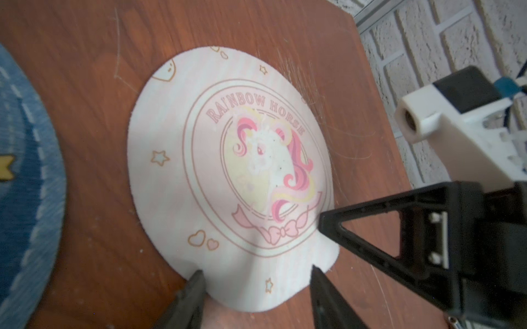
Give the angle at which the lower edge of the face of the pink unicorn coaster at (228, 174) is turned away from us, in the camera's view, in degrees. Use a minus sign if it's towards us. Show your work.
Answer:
Normal (right, down, forward): (0.60, -0.23, -0.77)
Result: -12
